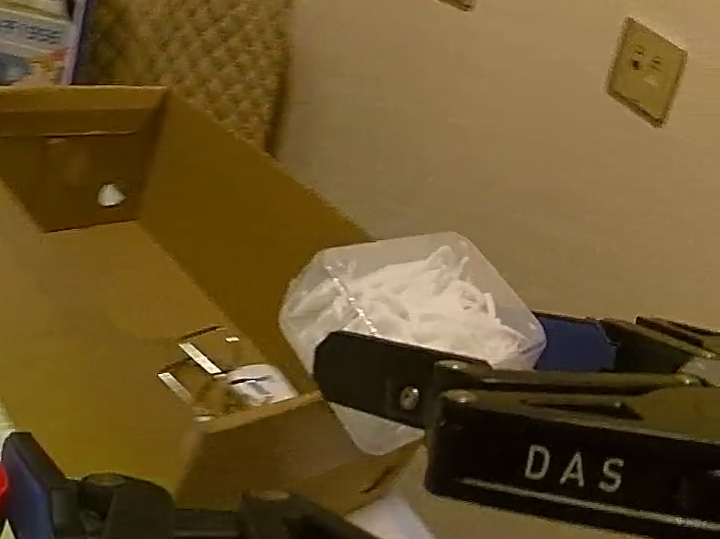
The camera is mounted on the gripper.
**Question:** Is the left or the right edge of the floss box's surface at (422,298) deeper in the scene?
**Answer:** right

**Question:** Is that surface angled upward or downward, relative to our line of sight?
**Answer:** up

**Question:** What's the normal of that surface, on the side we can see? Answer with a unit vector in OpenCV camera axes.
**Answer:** x=0.49, y=-0.68, z=-0.54

